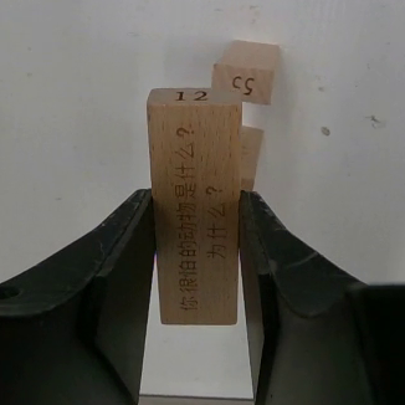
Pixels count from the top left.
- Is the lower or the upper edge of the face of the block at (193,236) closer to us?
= upper
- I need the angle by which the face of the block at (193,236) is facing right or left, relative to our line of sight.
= 0°
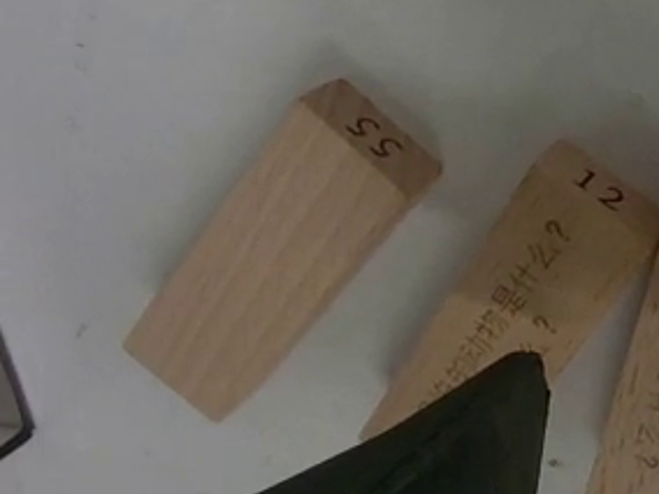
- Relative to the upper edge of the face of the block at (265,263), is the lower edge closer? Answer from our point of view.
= no
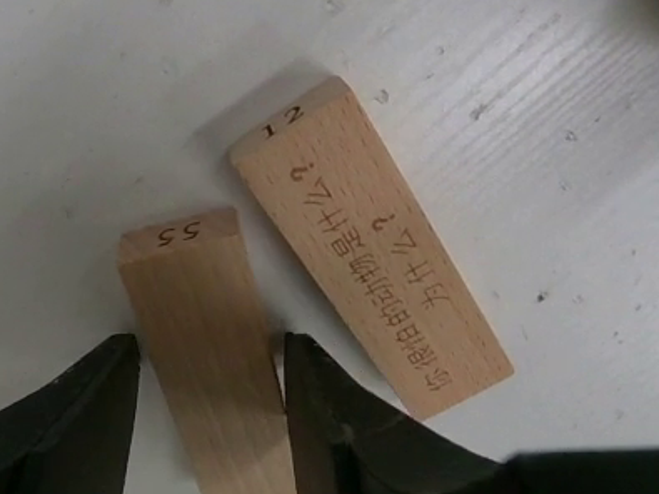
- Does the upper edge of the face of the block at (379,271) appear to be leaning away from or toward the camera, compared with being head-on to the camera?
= toward
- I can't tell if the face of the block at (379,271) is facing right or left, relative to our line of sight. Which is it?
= right
